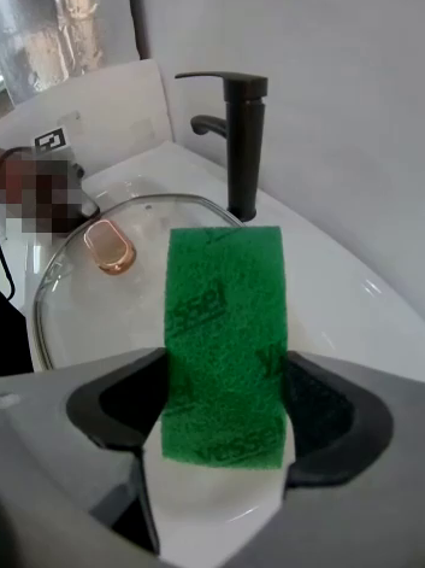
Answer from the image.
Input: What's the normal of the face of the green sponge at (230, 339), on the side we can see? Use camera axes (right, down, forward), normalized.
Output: (-0.13, -0.16, -0.98)
